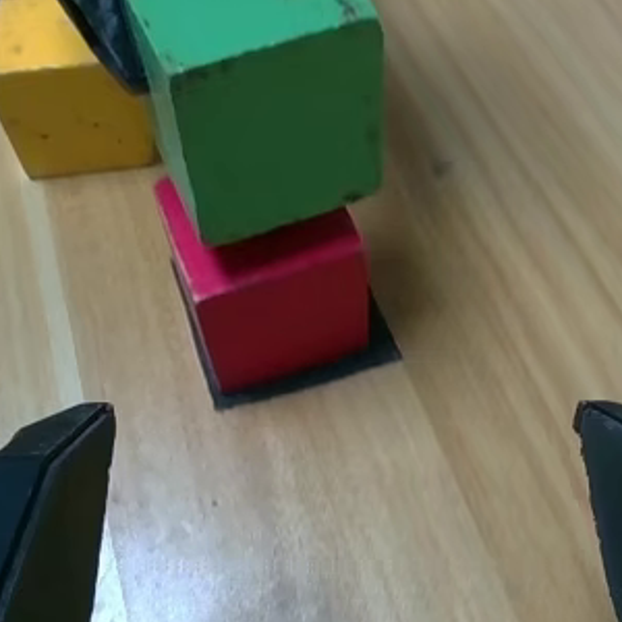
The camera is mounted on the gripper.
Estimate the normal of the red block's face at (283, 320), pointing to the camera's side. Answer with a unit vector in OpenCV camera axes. (0.33, 0.71, -0.62)
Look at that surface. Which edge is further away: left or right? The right edge.
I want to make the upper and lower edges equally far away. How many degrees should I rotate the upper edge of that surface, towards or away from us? Turn it away from us by 49 degrees.
